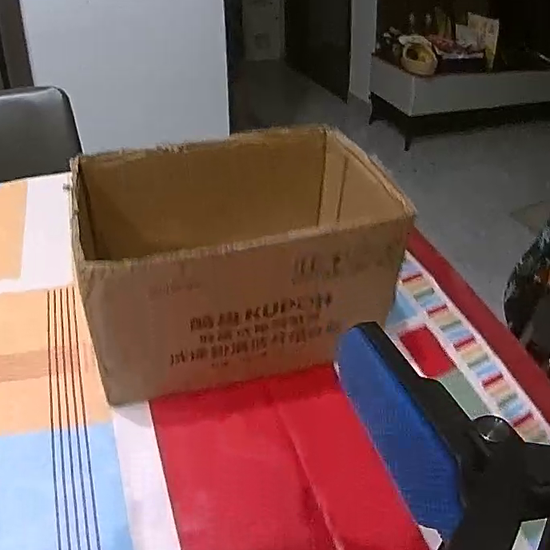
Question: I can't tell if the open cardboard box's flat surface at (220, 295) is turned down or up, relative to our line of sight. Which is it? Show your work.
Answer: Normal (right, down, forward): [0.32, 0.65, -0.69]
Result: Down.

